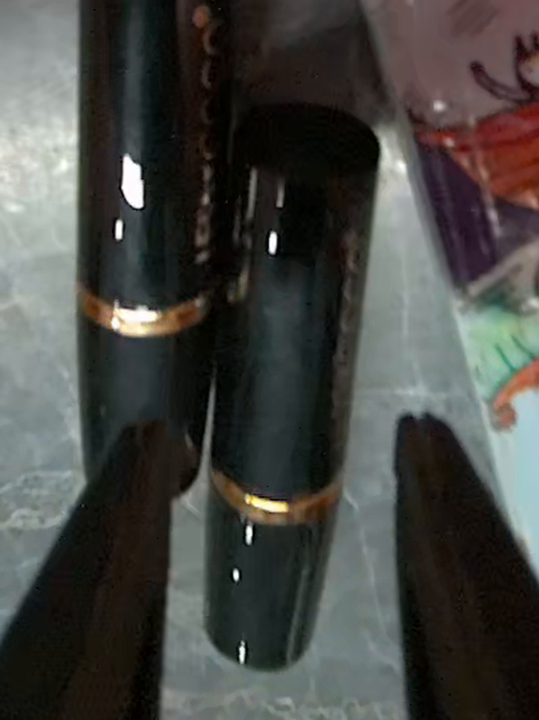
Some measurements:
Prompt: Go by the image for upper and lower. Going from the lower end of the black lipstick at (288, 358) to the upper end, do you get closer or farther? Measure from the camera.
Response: Closer.

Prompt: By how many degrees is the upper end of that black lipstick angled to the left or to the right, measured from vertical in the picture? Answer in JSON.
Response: {"direction": "right", "degrees": 7}

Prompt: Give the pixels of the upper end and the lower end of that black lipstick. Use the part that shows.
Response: (319, 106) and (249, 666)

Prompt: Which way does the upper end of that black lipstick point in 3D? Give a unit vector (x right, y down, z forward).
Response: [0.11, -0.77, -0.62]

